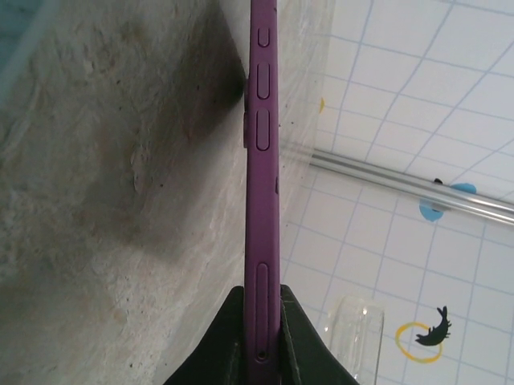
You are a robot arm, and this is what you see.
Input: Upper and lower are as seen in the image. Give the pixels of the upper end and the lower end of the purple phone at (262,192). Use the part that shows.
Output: (262,0) and (262,384)
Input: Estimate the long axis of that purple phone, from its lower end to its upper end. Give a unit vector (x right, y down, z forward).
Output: (0.01, -0.96, 0.29)
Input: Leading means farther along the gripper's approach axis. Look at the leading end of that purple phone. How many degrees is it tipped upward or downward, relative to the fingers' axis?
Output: 46 degrees upward.
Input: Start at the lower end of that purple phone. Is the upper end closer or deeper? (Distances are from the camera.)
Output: Deeper.
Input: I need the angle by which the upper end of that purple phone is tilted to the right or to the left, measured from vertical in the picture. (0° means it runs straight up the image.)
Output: 0 degrees.
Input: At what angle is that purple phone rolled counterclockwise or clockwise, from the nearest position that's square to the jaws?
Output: 1 degree clockwise.
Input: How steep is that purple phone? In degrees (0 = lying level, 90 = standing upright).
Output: 20 degrees.
